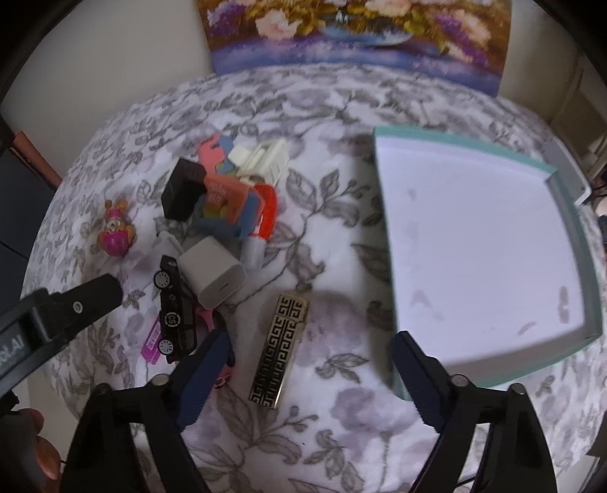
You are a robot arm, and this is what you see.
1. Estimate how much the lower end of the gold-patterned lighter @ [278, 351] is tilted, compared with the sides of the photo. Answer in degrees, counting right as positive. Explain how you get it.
Ends: lower [261, 405]; upper [296, 296]
Result: -17
